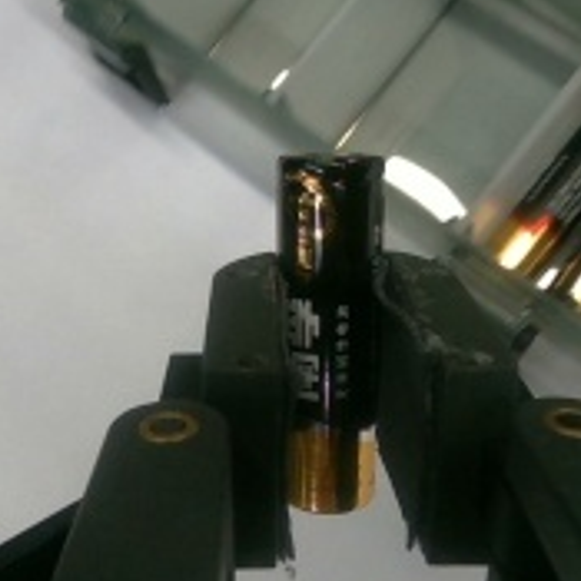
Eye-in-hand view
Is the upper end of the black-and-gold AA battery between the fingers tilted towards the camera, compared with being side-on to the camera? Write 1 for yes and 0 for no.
1
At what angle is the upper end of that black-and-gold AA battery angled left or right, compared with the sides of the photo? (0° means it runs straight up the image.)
left by 1 degree
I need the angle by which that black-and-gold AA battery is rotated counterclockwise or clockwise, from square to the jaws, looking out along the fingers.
counterclockwise by 3 degrees
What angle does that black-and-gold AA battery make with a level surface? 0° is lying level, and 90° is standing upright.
28 degrees
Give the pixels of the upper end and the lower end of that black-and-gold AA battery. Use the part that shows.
column 331, row 156 and column 336, row 512
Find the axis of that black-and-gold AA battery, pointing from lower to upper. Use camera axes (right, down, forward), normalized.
[-0.03, -0.96, -0.29]
